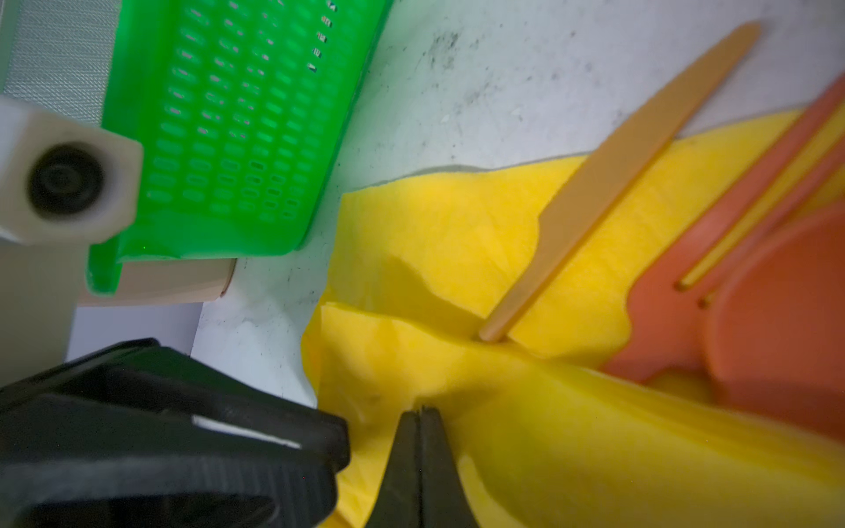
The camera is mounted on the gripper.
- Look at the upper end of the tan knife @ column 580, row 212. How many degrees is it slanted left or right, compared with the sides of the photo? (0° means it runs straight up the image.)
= 38° right
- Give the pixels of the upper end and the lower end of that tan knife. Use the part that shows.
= column 735, row 13 and column 481, row 340
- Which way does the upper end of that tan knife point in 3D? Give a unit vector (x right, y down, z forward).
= x=0.54, y=-0.79, z=-0.29
